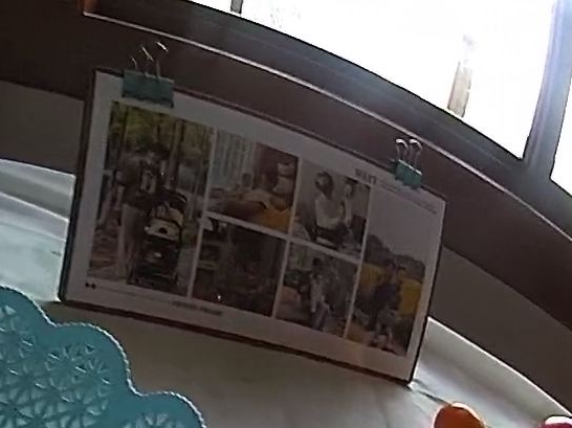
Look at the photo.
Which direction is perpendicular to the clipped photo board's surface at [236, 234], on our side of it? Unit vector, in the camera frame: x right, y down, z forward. x=0.52, y=0.05, z=-0.85
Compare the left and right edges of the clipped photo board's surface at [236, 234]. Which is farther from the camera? the right edge
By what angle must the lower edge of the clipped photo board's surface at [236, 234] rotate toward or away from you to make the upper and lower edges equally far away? turn it toward me by 5 degrees
